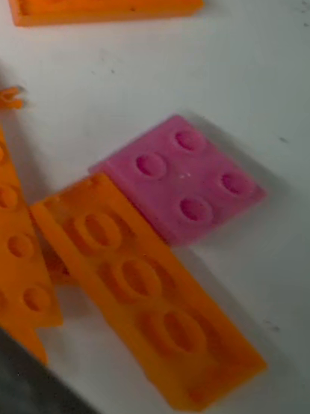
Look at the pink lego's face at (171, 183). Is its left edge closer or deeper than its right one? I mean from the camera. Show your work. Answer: Normal (right, down, forward): [0.34, -0.20, -0.92]
Result: Closer.
